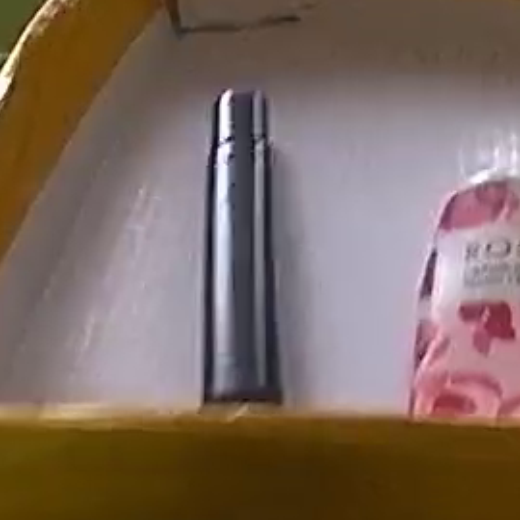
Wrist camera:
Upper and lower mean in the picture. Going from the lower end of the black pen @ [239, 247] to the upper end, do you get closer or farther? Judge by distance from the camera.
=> farther
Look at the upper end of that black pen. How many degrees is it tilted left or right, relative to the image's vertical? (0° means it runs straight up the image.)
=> 0 degrees
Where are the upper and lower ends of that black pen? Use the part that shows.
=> [241, 89] and [242, 408]
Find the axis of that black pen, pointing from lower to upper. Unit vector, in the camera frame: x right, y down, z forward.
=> (-0.04, -0.60, 0.80)
